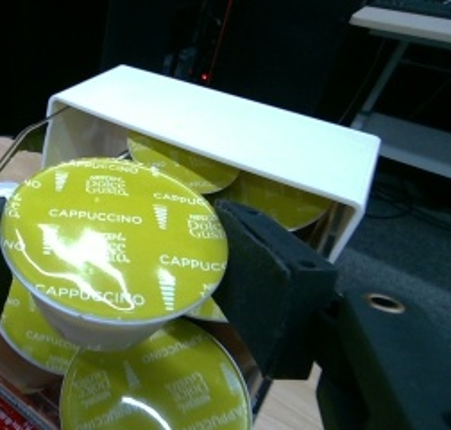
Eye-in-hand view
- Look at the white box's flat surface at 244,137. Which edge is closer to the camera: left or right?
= left
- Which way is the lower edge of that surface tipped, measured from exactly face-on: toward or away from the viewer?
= toward
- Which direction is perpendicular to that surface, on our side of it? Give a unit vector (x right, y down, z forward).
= (0.26, -0.77, -0.58)
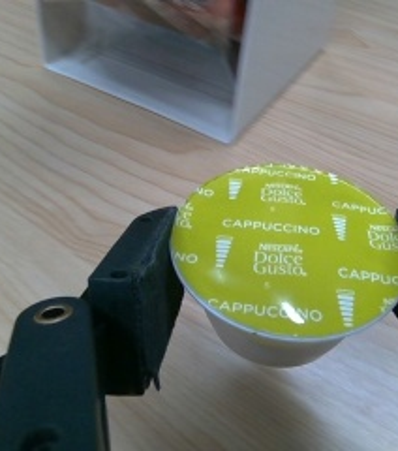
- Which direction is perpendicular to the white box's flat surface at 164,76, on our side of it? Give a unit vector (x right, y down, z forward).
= (-0.04, -0.62, -0.79)
